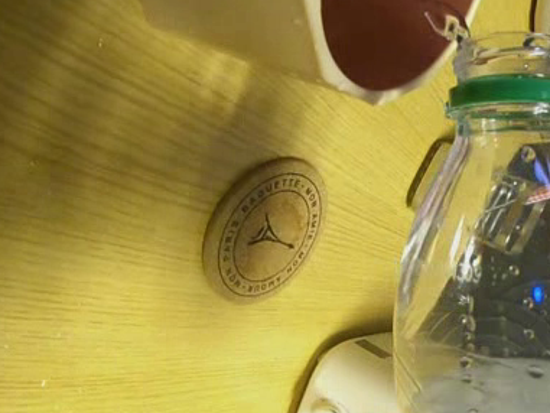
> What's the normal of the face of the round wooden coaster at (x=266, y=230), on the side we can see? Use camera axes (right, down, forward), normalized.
(0.67, 0.32, -0.66)
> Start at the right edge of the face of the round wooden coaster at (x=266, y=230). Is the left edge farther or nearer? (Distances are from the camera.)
Nearer
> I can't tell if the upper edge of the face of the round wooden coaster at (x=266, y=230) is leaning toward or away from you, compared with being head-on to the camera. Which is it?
Toward
